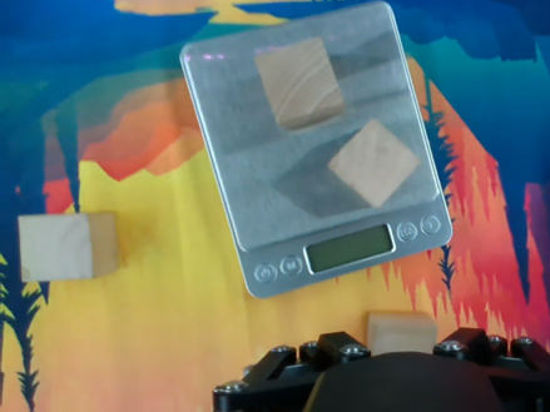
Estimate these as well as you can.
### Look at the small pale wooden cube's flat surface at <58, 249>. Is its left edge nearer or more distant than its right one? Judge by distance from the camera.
more distant

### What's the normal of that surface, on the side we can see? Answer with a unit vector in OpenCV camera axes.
[-0.11, 0.01, -0.99]

